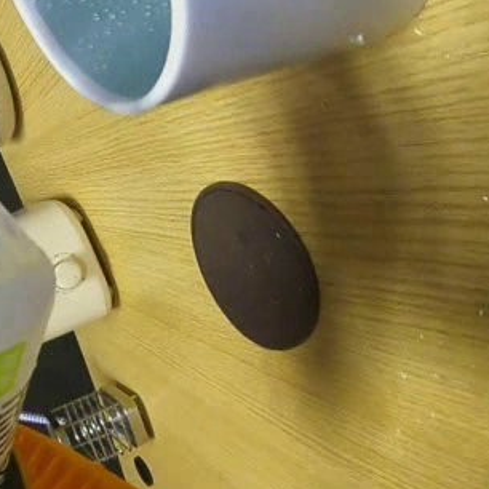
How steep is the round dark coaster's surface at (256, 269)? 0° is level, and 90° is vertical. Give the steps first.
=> Normal (right, down, forward): [-0.67, 0.47, -0.58]
Up: [-0.69, 0.46, -0.56]
Result: 1 deg
